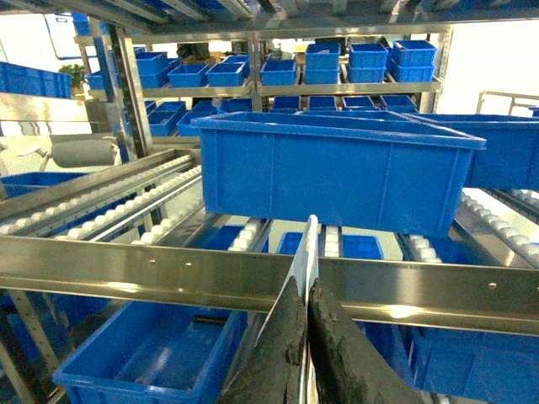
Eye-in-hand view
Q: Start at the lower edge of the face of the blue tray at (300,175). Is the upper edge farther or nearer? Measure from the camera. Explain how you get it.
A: Normal (right, down, forward): (-0.23, 0.36, -0.91)
Result: Nearer
